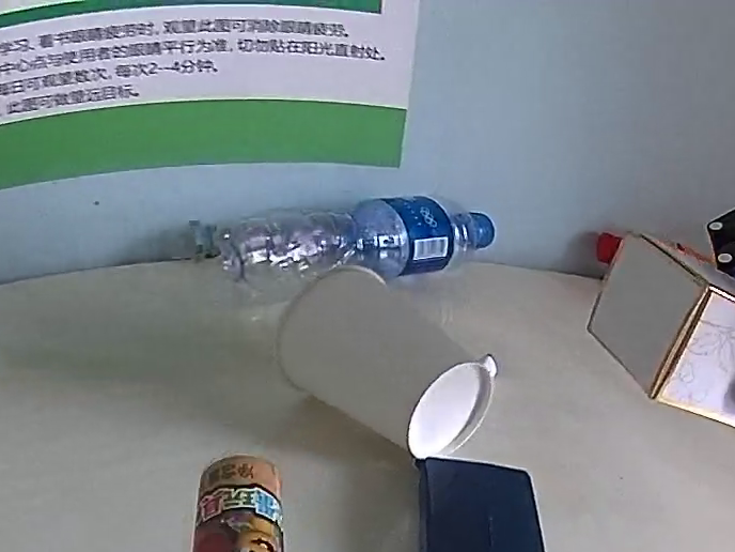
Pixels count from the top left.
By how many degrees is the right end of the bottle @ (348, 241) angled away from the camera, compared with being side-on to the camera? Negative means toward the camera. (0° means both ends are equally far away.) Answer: 30
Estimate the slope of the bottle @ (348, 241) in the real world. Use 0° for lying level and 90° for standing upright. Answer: 3 degrees.
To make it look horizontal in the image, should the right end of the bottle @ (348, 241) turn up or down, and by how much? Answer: Turn it 7 degrees down.
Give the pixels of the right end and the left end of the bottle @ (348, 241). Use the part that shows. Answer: (494, 230) and (204, 266)
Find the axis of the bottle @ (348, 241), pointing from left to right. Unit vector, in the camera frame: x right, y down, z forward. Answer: x=0.86, y=-0.15, z=0.50
